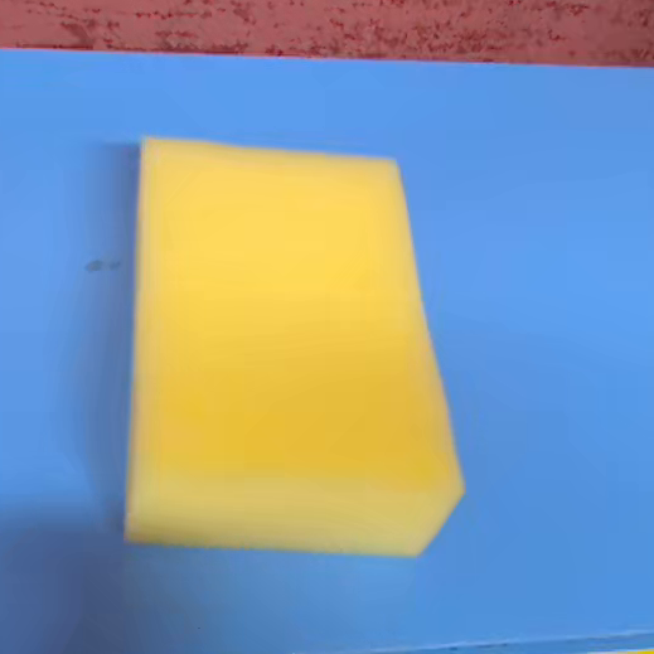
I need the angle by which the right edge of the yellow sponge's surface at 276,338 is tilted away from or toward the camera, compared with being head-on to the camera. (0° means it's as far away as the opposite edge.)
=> 16° away
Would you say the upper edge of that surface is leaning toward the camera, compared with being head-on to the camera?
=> no
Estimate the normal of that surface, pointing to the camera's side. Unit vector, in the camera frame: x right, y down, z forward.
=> x=0.26, y=-0.61, z=-0.75
